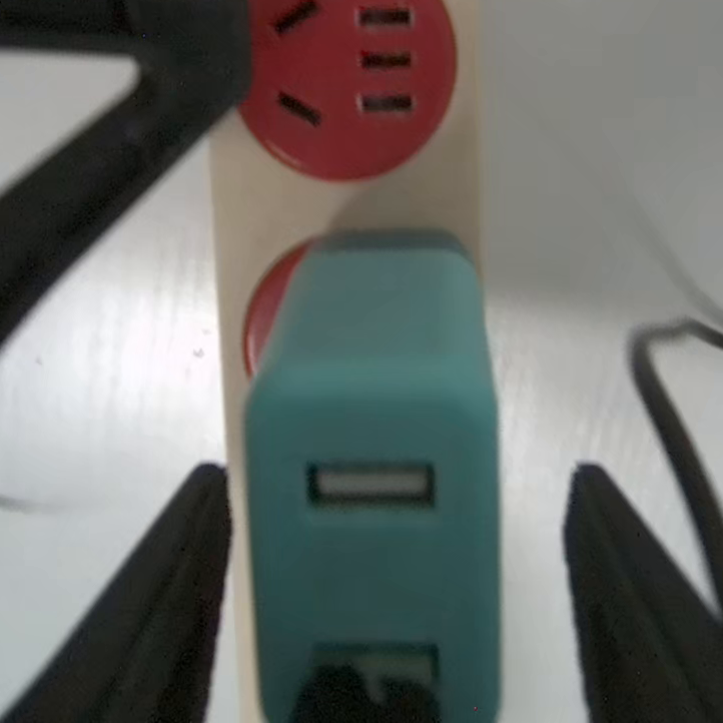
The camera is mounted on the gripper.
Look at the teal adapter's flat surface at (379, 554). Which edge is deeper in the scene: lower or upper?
The lower edge
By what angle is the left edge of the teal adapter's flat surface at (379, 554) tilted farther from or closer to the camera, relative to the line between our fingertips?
1° closer to the camera
